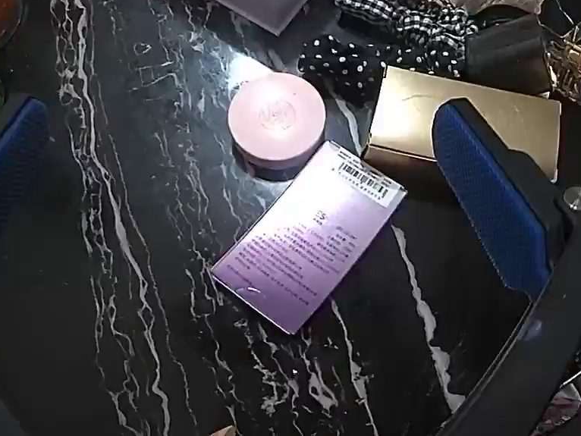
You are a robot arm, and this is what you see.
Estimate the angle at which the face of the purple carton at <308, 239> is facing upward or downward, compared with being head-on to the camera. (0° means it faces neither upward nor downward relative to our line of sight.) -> upward by 7 degrees
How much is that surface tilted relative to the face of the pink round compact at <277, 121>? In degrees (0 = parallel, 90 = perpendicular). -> 1 degree
